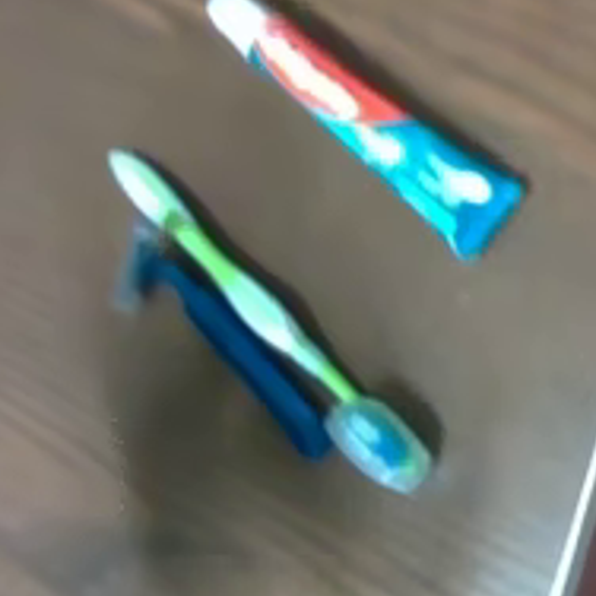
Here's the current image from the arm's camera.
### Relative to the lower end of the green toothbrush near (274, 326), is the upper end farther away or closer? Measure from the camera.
Farther away

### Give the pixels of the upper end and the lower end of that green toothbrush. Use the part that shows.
(111, 151) and (420, 483)

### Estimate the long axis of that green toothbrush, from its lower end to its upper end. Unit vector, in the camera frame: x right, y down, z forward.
(-0.56, -0.64, 0.53)

